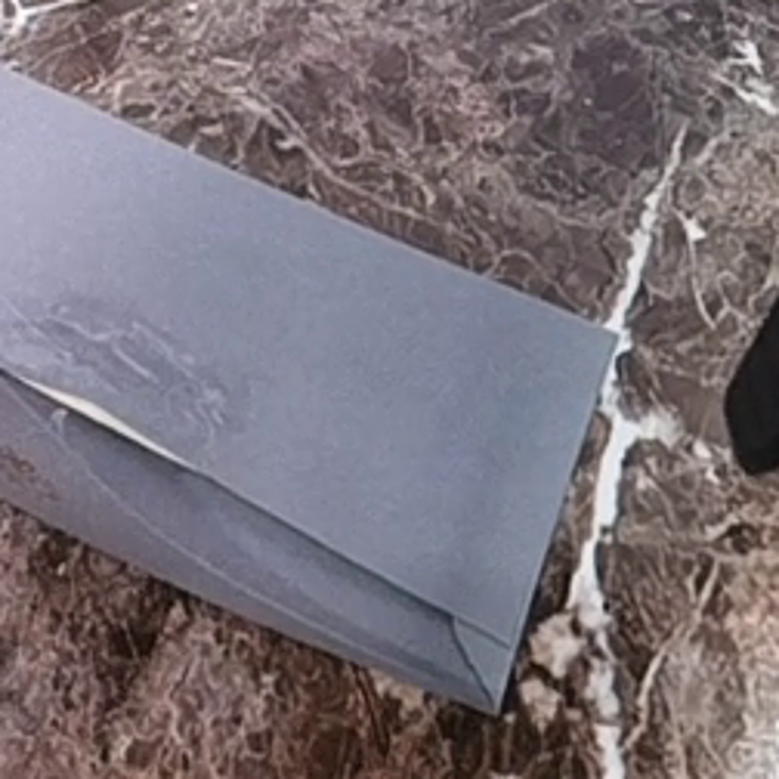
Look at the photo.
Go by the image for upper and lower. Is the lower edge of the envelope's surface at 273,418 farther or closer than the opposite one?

Closer.

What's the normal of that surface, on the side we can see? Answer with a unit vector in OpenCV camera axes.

(0.10, -0.59, -0.80)

